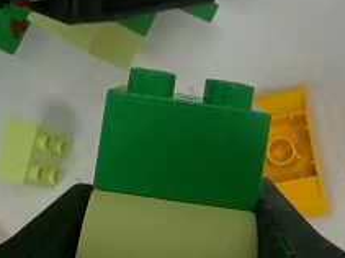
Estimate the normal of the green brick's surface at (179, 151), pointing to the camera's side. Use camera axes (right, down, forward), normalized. (-0.04, -0.13, -0.99)
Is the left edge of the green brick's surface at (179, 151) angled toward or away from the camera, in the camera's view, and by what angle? Away by 2°.
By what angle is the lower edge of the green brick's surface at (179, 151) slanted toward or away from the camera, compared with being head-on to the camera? Toward by 5°.
